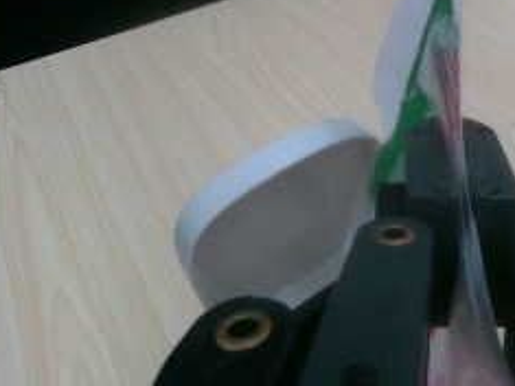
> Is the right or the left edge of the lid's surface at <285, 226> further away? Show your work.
Normal (right, down, forward): [0.51, 0.64, -0.58]
Result: The right edge
